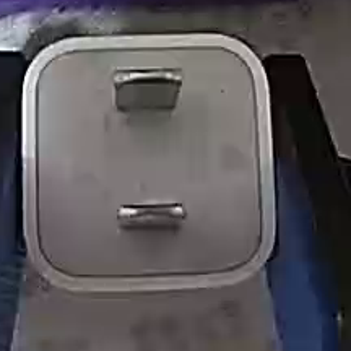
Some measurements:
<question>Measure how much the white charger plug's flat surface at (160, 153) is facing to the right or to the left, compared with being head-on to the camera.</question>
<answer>right by 1°</answer>
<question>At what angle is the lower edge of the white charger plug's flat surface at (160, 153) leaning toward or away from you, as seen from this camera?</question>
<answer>toward by 4°</answer>
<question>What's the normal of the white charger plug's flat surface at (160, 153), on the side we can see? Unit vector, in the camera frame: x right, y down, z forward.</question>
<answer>(0.03, -0.05, -1.00)</answer>
